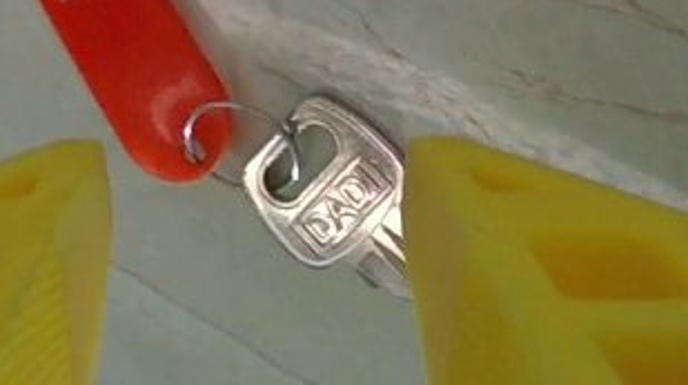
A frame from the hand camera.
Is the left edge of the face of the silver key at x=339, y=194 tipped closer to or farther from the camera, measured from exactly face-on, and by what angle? farther from the camera by 24°
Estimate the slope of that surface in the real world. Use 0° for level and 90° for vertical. 3°
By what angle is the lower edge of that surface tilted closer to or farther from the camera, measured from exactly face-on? farther from the camera by 28°
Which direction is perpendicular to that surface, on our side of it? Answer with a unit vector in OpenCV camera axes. (-0.36, 0.43, -0.83)
